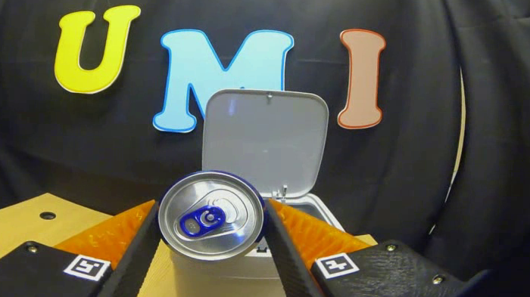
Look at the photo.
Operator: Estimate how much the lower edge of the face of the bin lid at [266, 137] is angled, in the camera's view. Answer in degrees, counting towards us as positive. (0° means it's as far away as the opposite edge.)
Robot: -17
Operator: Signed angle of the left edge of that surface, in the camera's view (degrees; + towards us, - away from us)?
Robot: 4
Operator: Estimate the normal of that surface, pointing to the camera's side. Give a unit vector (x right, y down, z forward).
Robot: [0.06, 0.35, -0.94]
